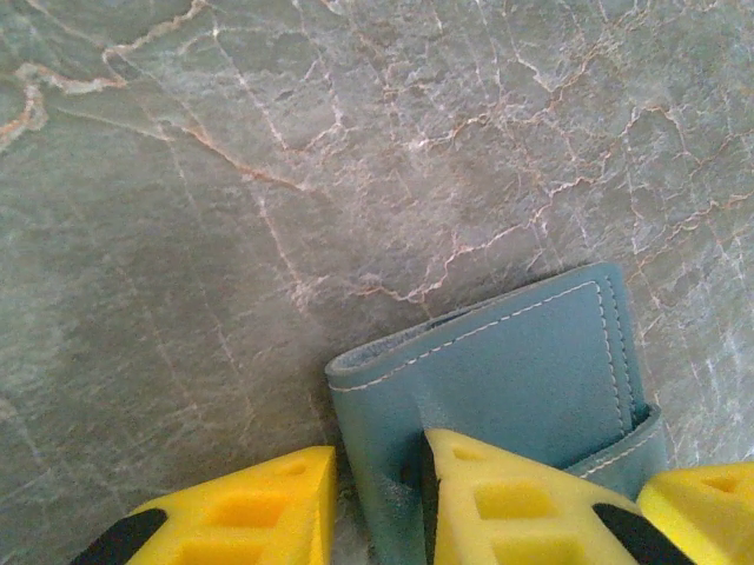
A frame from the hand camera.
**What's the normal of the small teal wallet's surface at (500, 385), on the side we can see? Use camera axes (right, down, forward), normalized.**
[0.42, 0.04, -0.91]

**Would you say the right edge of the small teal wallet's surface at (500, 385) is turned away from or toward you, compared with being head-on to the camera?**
Away.

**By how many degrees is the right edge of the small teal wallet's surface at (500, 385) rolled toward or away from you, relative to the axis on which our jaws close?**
26° away.

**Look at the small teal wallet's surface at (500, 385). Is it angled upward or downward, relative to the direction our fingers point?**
Up.

